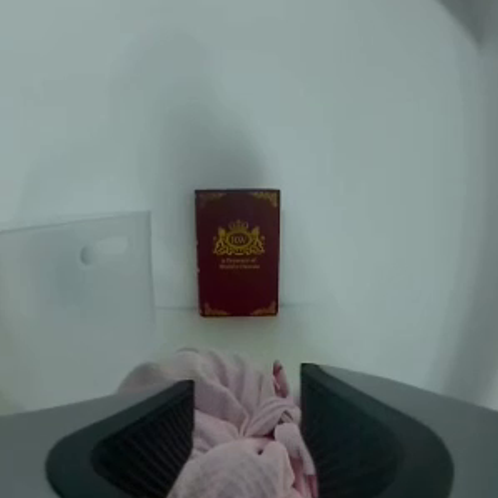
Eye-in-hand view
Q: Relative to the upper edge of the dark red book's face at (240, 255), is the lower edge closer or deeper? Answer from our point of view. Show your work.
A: Normal (right, down, forward): x=0.02, y=0.20, z=-0.98
Result: Deeper.
